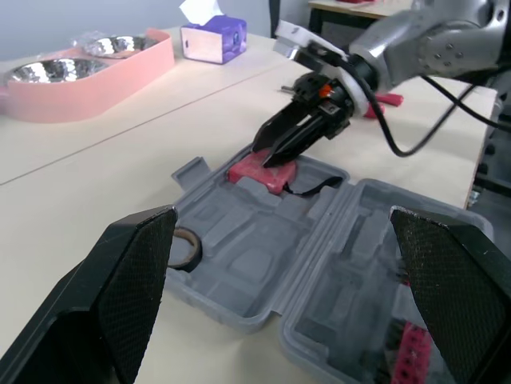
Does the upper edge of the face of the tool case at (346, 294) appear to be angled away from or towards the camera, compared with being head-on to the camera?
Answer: away from the camera
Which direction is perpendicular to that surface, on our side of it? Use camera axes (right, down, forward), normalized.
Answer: [0.04, -0.76, -0.65]
